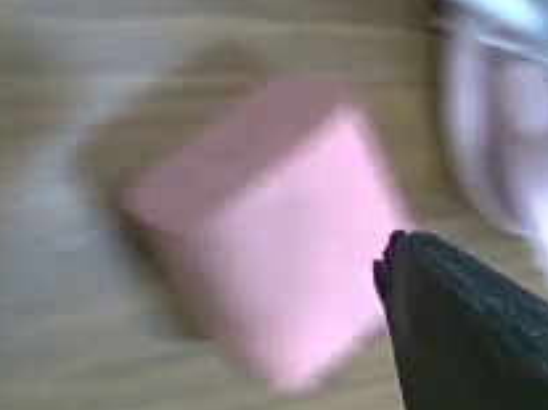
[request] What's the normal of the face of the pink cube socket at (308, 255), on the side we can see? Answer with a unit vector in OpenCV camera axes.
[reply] [0.54, 0.28, -0.80]
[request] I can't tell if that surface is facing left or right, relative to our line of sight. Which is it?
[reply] right
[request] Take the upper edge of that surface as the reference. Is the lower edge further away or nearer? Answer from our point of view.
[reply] further away
